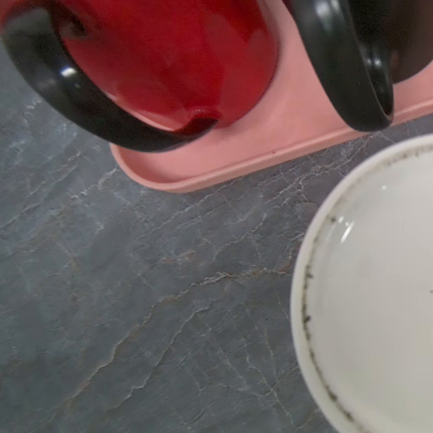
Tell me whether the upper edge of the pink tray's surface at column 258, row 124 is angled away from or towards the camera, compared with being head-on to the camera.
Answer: Away.
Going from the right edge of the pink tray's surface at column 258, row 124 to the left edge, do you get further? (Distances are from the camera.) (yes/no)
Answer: Yes.
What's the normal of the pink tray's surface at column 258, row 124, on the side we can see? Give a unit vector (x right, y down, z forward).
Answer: x=-0.62, y=-0.26, z=-0.74
